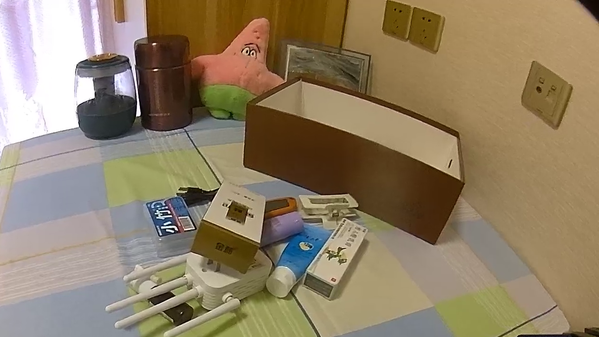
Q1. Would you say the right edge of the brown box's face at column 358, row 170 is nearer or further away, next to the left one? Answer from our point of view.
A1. Nearer.

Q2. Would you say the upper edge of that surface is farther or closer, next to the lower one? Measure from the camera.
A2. Closer.

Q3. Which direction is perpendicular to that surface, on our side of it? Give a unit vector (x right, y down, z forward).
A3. [-0.37, 0.42, -0.83]

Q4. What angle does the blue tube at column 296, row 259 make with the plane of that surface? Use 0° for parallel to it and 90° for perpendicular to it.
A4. 79 degrees.

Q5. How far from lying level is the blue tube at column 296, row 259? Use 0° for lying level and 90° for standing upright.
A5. 9 degrees.

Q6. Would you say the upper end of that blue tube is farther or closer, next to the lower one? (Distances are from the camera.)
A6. Farther.

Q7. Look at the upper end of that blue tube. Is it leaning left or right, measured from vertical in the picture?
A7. Right.

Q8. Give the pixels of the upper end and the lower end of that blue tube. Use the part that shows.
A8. column 320, row 223 and column 272, row 294

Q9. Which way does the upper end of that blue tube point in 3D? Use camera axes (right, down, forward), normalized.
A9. [0.30, -0.26, 0.92]

